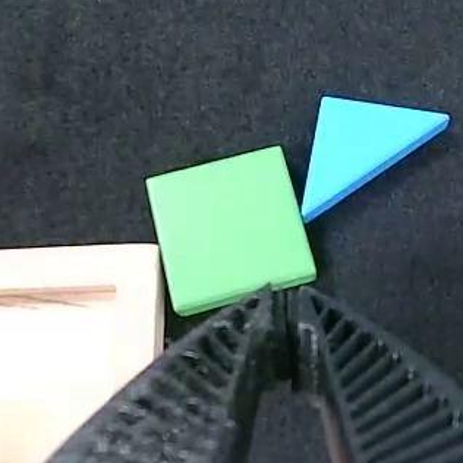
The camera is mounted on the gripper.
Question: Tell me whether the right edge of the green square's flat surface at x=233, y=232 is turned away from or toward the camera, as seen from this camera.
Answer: toward

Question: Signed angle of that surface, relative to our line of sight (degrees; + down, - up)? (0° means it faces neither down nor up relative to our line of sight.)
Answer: -16

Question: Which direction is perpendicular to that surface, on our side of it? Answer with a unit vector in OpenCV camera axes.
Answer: x=-0.15, y=-0.27, z=-0.95

